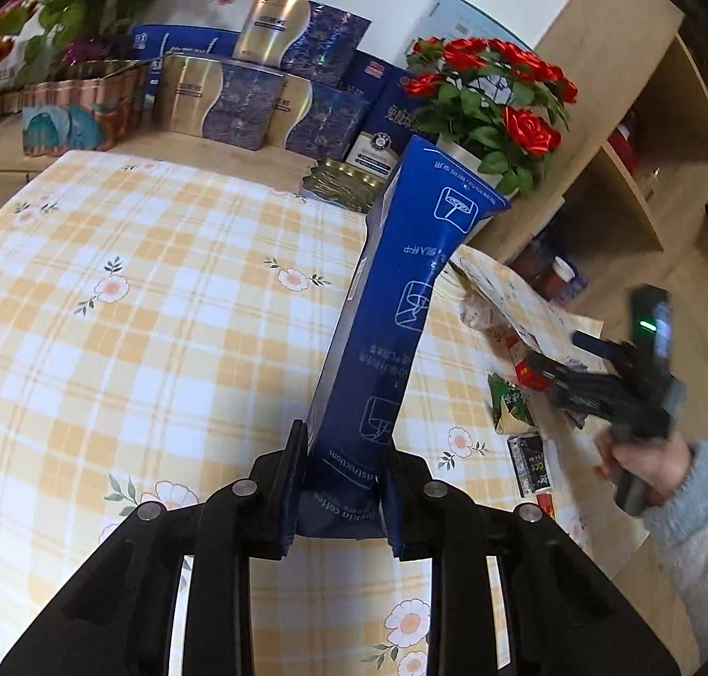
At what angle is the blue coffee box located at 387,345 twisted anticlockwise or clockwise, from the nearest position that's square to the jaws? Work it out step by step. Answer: Ends: upper 443,143; lower 316,543
Axis, lower to upper (right, down, forward): x=0.30, y=-0.95, z=0.01
Fingers: x=-0.06, y=-0.24, z=0.97
Result: 18° clockwise.
